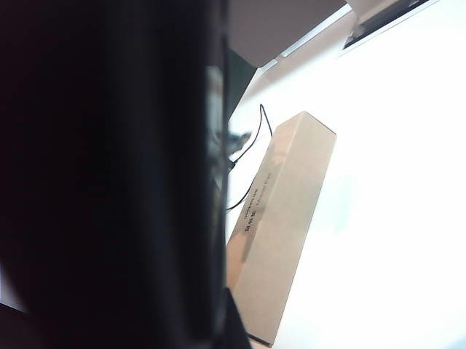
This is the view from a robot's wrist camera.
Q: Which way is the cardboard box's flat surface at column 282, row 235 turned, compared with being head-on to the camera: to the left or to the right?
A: right
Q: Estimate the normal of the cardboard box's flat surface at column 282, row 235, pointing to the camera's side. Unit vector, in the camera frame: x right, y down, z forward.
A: x=0.45, y=-0.24, z=-0.86
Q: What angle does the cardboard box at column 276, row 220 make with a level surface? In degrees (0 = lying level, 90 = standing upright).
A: 2°
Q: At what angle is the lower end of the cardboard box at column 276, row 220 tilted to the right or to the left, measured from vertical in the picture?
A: 16° left
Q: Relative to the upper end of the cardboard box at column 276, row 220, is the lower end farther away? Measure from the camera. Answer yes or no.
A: no
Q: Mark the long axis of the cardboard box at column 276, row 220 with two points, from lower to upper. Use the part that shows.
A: column 242, row 336 and column 308, row 112
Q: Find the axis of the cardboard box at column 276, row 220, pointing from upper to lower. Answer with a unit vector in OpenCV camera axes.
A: x=-0.32, y=0.84, z=-0.44
